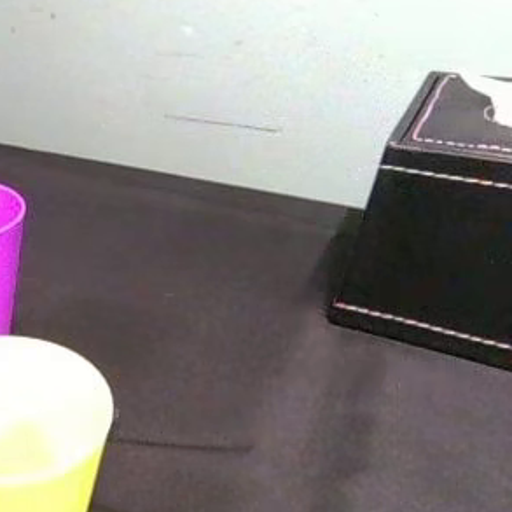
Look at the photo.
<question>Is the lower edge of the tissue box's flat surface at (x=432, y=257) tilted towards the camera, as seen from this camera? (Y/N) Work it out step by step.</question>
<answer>Normal (right, down, forward): x=-0.27, y=0.42, z=-0.87
Result: N</answer>
